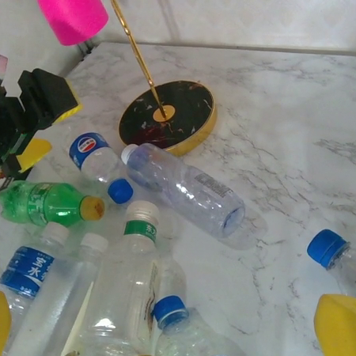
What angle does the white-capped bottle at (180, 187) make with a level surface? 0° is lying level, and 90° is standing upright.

1 degree

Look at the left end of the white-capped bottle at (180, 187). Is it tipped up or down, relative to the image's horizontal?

Up

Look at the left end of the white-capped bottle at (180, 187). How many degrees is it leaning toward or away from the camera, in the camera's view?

36 degrees away from the camera

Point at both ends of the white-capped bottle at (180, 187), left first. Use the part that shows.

(124, 149) and (238, 226)

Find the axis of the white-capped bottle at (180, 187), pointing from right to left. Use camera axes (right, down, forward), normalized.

x=-0.68, y=-0.44, z=0.59

